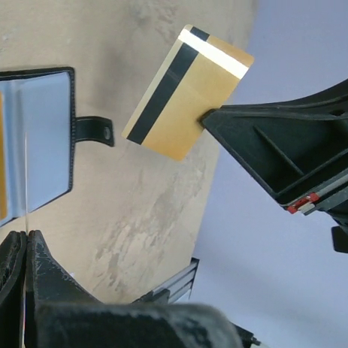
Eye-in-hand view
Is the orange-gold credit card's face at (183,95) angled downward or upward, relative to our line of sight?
Down
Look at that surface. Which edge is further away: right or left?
Right
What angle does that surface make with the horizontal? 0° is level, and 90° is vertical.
53 deg
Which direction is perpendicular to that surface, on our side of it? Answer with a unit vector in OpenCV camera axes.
[0.26, 0.46, -0.85]
